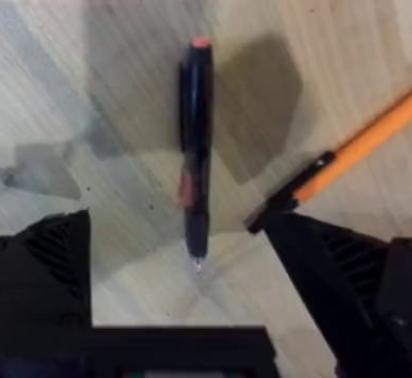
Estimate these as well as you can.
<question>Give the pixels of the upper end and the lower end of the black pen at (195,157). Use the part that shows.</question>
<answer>(196,37) and (195,271)</answer>
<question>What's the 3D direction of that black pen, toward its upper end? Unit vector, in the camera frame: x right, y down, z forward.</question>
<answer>x=0.02, y=-0.80, z=-0.60</answer>
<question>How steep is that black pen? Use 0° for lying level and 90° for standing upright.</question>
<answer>2°</answer>
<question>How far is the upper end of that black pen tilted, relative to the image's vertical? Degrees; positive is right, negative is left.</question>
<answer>0</answer>
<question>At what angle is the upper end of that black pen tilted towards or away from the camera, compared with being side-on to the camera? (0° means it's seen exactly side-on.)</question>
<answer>Towards by 35°</answer>
